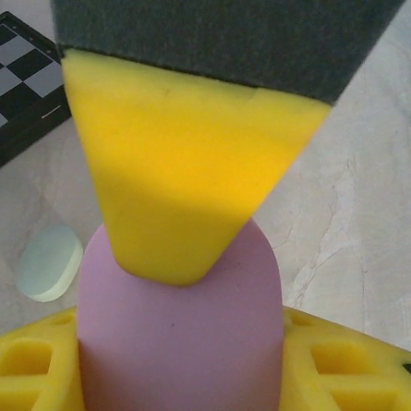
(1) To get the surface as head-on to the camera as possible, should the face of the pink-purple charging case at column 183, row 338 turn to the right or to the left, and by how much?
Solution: 0 degrees
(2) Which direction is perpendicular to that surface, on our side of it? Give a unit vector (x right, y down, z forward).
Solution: [0.06, -0.27, -0.96]
